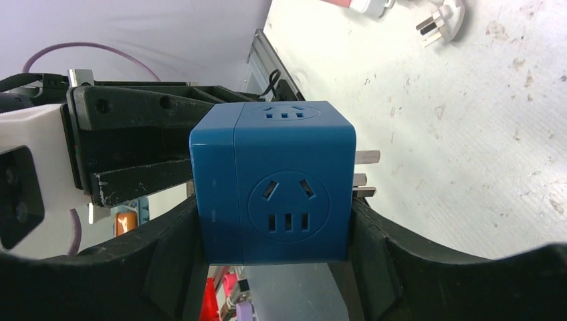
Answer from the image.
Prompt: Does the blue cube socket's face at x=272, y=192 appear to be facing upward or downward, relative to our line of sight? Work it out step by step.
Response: Normal (right, down, forward): [0.04, 0.32, -0.95]
Result: Down

